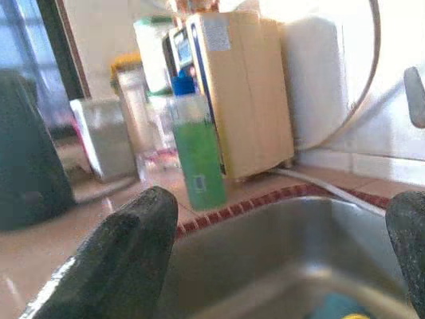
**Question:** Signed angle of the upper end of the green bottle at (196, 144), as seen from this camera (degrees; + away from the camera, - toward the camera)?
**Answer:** -6

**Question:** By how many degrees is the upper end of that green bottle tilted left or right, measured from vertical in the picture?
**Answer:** Left by 12 degrees.

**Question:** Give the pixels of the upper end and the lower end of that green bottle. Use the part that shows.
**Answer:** (182, 75) and (210, 208)

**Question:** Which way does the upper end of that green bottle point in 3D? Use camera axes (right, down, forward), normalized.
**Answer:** x=-0.19, y=-0.97, z=-0.15

